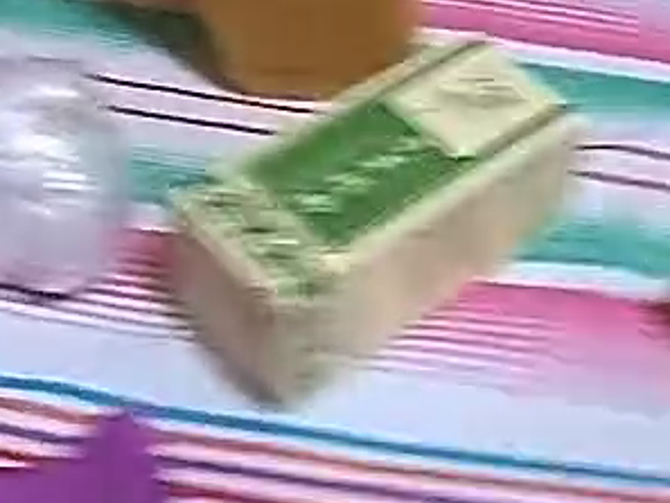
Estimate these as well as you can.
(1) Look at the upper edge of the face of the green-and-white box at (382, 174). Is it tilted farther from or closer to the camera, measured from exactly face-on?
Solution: farther
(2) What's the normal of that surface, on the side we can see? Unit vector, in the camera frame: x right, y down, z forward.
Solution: [-0.01, -0.64, -0.77]
